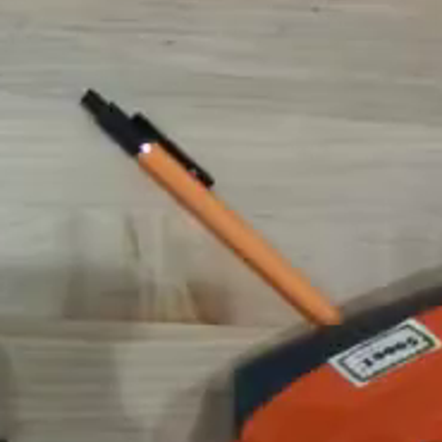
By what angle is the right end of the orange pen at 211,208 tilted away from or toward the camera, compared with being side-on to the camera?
Away by 7°.
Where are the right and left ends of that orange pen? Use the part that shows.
335,325 and 87,91
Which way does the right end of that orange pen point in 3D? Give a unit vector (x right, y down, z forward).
(0.72, 0.68, 0.13)
